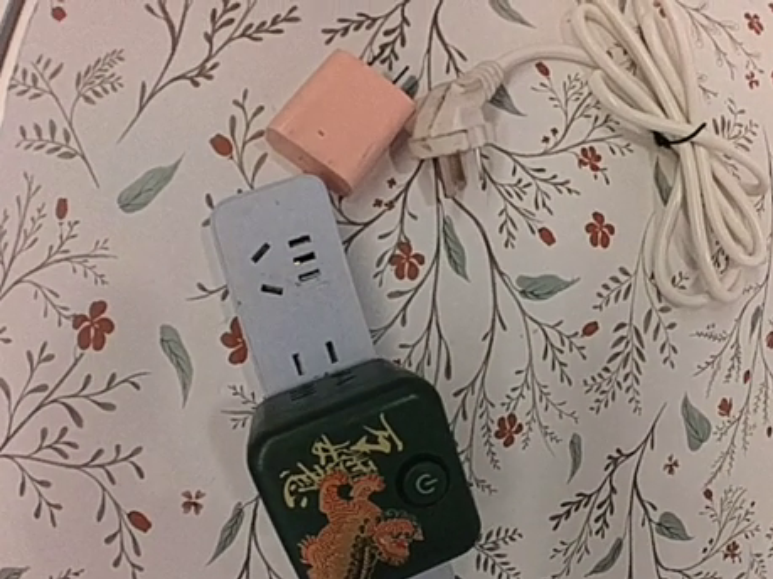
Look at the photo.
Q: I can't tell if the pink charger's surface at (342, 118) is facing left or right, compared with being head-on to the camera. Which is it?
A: right
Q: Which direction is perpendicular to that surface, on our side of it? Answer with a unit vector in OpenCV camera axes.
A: (0.22, -0.02, -0.97)
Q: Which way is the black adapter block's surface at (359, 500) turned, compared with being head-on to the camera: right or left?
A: right
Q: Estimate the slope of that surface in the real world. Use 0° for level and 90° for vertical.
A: 0°
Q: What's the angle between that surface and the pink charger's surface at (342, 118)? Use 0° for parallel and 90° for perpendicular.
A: 1°
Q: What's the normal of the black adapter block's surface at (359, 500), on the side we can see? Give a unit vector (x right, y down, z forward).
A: (0.20, -0.03, -0.98)
